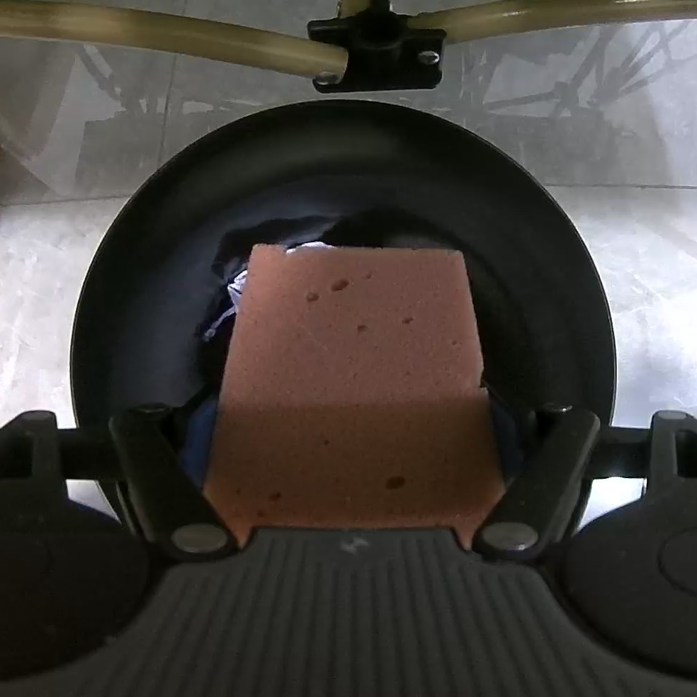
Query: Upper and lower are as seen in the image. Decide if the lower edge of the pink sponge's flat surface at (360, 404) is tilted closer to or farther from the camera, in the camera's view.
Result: Closer to the camera
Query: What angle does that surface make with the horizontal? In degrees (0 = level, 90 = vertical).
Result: 30°
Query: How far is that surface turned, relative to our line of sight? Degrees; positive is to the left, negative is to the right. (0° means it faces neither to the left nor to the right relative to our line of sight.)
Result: -3
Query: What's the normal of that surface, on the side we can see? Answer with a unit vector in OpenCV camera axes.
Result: x=0.03, y=-0.59, z=-0.81
